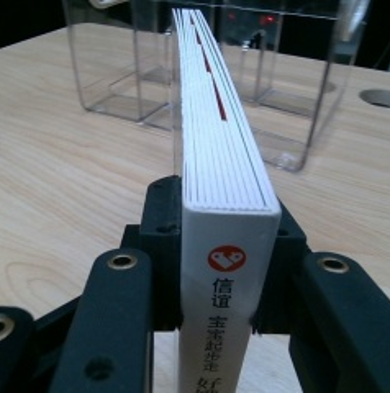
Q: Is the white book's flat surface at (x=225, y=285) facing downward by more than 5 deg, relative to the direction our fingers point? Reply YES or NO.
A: YES
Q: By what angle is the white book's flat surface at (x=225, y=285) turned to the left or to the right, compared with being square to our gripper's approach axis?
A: to the left by 1 deg
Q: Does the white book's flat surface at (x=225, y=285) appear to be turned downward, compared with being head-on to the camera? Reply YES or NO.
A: YES
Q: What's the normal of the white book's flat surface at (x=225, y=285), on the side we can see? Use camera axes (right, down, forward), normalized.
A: (0.03, 0.53, -0.85)
